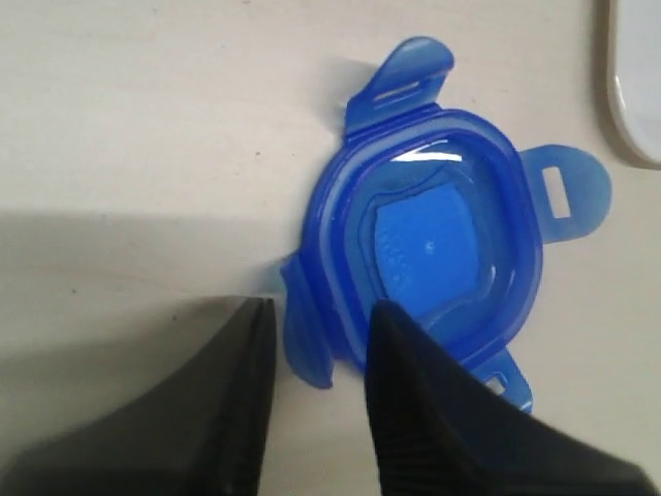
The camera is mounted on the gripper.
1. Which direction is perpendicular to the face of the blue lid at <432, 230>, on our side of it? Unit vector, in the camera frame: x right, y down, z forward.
(0.45, 0.08, -0.89)
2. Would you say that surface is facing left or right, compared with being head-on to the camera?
right
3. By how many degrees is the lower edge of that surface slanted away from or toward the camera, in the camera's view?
3° away
